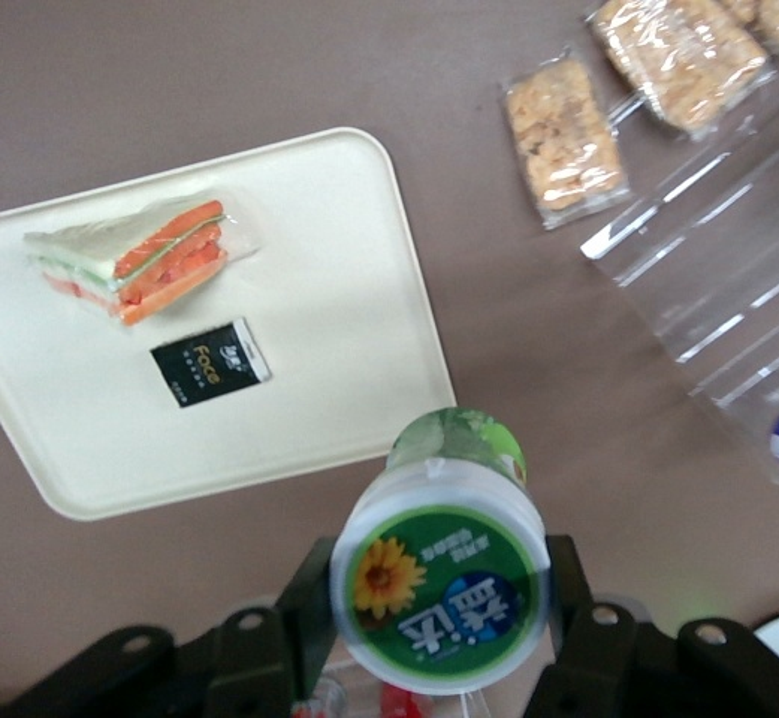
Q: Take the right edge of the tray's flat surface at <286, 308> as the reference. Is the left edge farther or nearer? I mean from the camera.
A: Farther
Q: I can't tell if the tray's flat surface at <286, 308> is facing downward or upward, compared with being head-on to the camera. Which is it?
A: Down
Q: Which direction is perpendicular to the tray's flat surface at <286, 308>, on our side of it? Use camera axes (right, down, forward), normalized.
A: x=-0.12, y=0.32, z=-0.94
